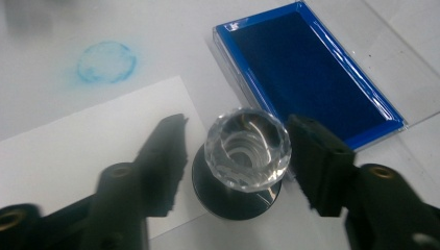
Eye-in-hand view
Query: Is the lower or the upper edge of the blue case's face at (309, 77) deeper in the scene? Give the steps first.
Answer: Normal (right, down, forward): (0.01, -0.40, -0.92)
Result: The upper edge
